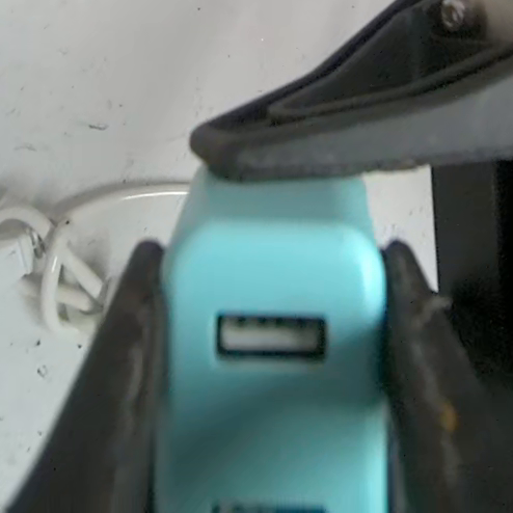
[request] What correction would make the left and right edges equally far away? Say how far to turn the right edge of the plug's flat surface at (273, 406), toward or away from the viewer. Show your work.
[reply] Normal (right, down, forward): [0.01, 0.39, -0.92]
Result: Turn it toward the viewer by 2 degrees.
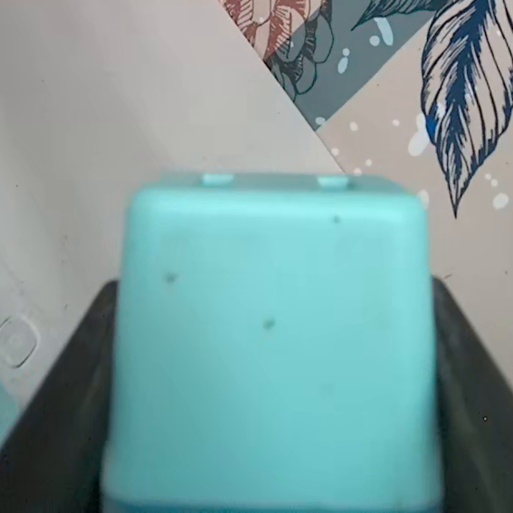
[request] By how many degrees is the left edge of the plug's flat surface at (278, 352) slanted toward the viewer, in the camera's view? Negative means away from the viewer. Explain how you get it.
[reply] Normal (right, down, forward): [0.04, 0.14, -0.99]
Result: 4
